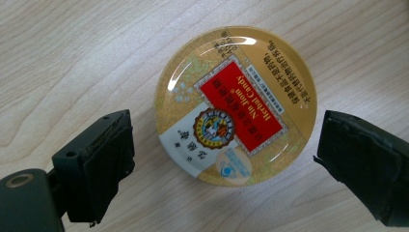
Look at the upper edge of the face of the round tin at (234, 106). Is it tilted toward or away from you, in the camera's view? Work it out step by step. Normal (right, down, forward): [0.00, 0.20, -0.98]
Result: Toward me
